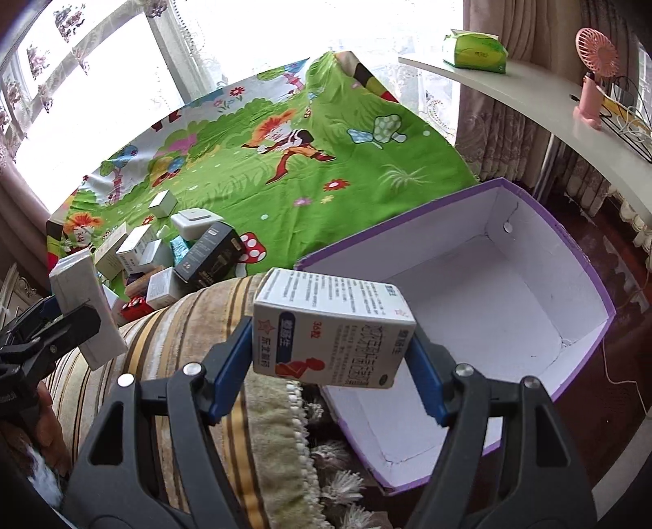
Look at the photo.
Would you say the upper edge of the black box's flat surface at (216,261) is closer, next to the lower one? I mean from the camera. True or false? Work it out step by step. Normal (right, down, forward): (0.80, 0.29, -0.53)
Result: True
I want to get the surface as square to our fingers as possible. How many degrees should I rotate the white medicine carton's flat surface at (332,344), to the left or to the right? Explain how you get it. Normal (right, down, forward): (-0.01, 0.30, -0.95)
Fingers: (0.01, -0.30, 0.95)
Result: 0°
